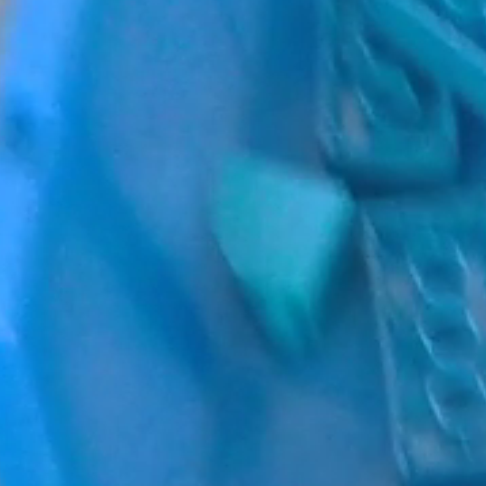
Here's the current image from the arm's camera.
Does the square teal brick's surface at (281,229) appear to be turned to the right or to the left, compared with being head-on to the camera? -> to the left
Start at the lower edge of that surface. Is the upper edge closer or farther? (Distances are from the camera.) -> farther
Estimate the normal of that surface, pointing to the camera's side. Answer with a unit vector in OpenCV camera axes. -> (-0.17, -0.40, -0.90)
